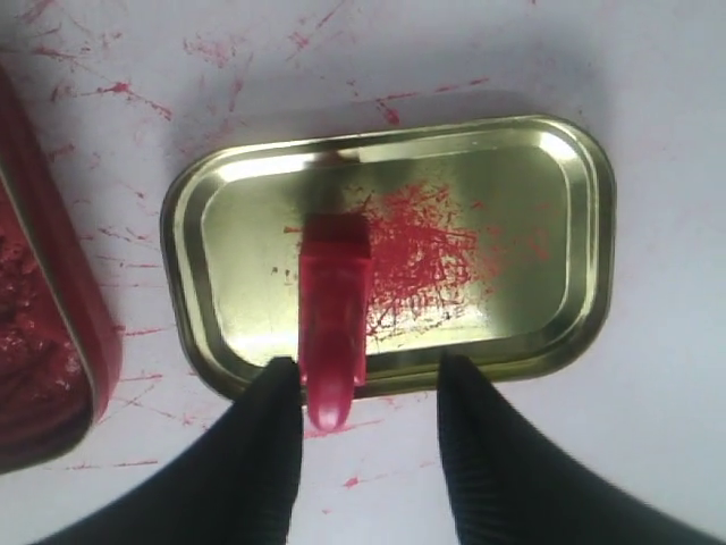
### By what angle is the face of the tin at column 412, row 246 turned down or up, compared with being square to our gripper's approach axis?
up by 3 degrees

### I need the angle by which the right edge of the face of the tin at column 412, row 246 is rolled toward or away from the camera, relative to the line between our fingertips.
away from the camera by 3 degrees

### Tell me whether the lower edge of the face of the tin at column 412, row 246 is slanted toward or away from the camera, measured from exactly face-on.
away from the camera

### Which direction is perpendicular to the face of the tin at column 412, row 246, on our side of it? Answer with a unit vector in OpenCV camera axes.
[0.06, 0.34, -0.94]

